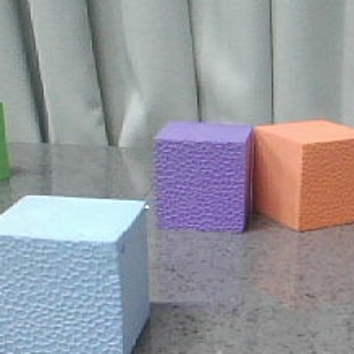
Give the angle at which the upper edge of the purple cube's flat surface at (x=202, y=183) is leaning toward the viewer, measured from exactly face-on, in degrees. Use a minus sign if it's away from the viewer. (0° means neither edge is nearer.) 15
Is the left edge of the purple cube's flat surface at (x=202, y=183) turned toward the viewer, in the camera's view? nope
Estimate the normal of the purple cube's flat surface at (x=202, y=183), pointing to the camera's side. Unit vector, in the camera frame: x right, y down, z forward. (-0.19, 0.25, -0.95)
